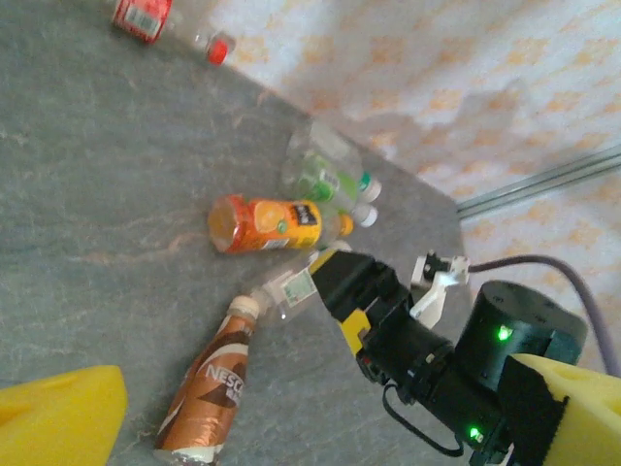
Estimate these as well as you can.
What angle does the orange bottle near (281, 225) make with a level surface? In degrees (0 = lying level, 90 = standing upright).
0°
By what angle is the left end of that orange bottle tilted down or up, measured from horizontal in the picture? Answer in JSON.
{"direction": "none", "degrees": 0}
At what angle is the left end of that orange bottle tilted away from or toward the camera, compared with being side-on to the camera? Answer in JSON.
{"direction": "toward", "degrees": 42}
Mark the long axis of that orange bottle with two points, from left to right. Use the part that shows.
(208, 225) and (352, 225)
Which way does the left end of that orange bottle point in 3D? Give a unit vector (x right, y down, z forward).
(-0.72, 0.01, -0.70)
